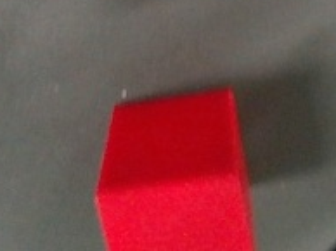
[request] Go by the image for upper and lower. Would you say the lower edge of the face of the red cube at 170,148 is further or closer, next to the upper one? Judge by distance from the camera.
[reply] Closer
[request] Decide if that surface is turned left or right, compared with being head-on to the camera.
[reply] Left
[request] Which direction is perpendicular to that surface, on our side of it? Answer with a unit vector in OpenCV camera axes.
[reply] [-0.20, -0.84, -0.51]
